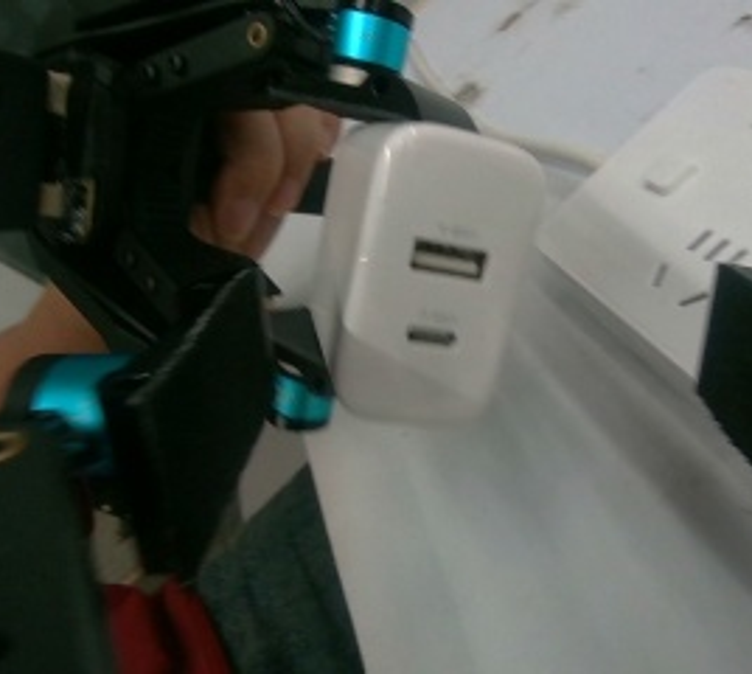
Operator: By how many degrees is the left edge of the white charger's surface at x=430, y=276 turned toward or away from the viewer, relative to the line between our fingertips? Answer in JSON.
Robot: {"direction": "toward", "degrees": 3}
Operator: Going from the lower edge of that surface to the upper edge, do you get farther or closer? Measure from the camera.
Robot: closer
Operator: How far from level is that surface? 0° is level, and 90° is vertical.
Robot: 64 degrees
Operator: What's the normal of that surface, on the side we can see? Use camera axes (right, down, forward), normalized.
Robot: [-0.04, 0.26, -0.96]
